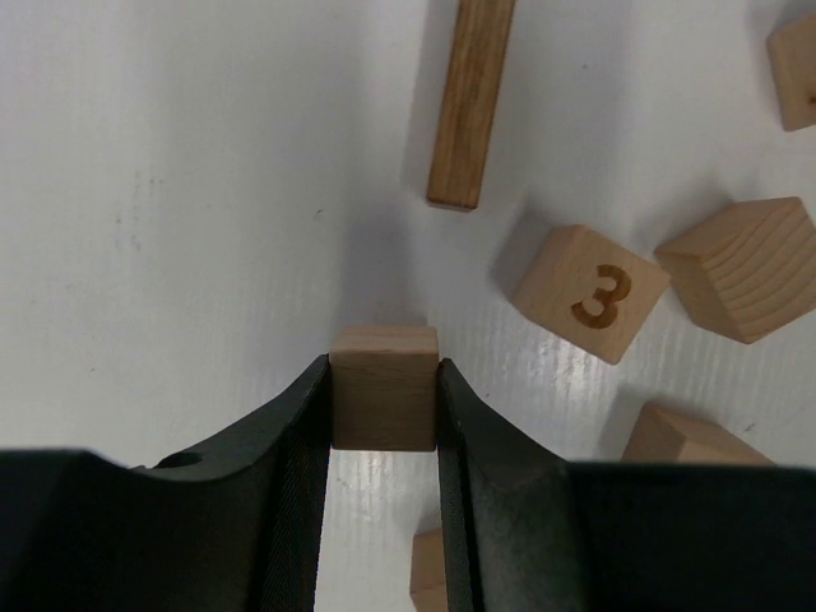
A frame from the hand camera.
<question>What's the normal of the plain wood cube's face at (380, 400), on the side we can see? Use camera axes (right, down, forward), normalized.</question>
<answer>(-0.05, 0.14, -0.99)</answer>
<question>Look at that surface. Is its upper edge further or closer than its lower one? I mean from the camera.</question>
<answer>closer</answer>
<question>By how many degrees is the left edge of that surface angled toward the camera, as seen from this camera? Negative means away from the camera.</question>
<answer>-6</answer>
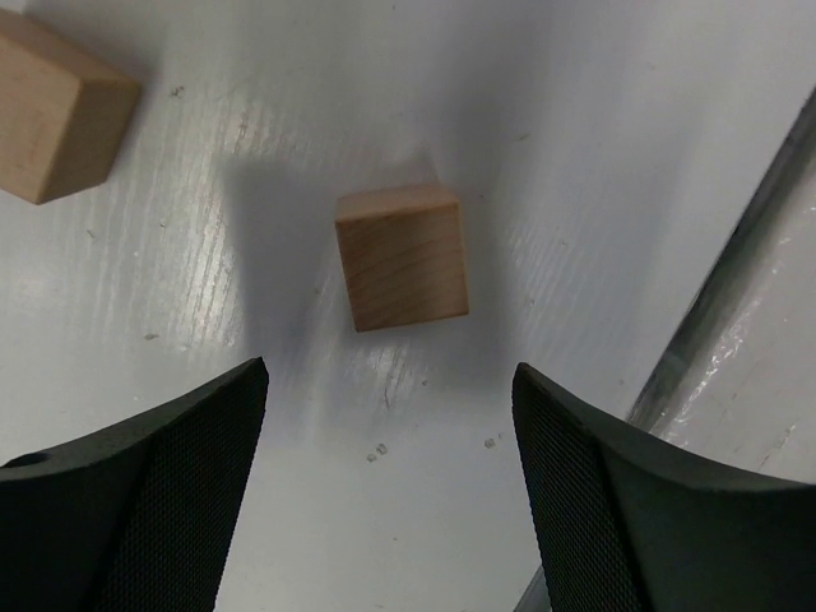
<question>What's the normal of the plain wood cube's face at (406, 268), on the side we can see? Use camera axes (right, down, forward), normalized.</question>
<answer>(0.04, 0.41, -0.91)</answer>
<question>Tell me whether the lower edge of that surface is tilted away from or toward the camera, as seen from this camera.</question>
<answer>away from the camera</answer>
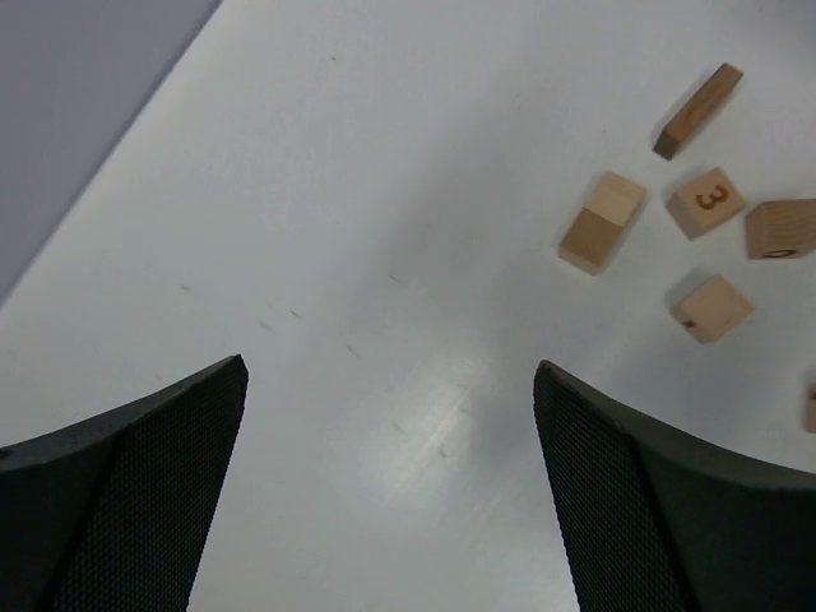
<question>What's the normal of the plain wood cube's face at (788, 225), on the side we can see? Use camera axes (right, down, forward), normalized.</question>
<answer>(-0.27, -0.15, -0.95)</answer>
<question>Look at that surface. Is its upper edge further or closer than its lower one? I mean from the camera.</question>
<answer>further</answer>
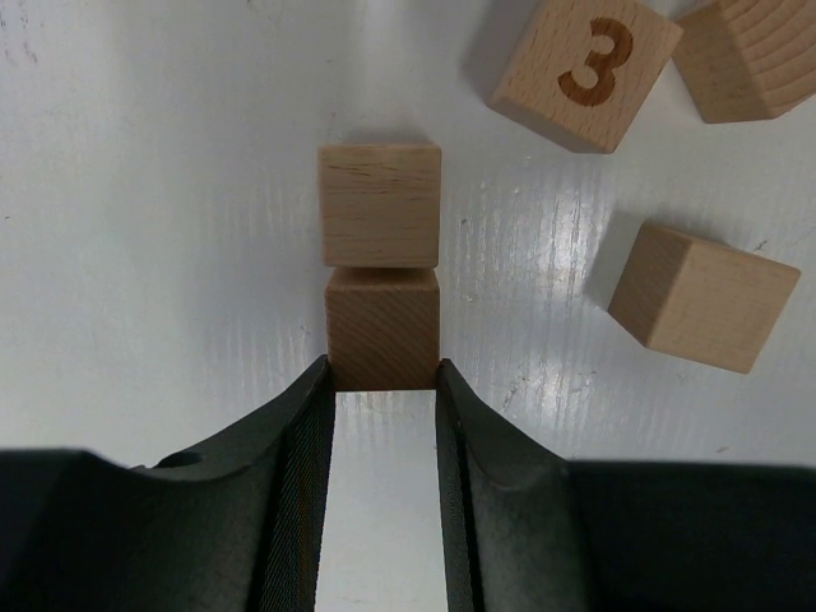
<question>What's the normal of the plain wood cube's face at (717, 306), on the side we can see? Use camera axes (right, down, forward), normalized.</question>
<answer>(-0.04, 0.31, -0.95)</answer>
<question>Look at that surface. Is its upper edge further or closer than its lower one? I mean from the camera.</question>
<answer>closer</answer>
